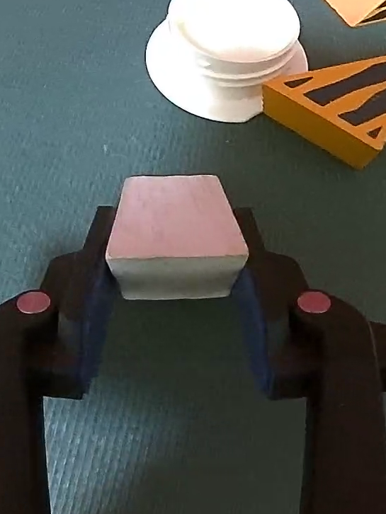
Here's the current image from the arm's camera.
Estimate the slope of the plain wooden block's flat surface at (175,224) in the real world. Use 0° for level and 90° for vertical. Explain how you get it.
Normal (right, down, forward): [0.01, -0.80, -0.61]
Up: [0.06, -0.32, -0.94]
Result: 34 deg.

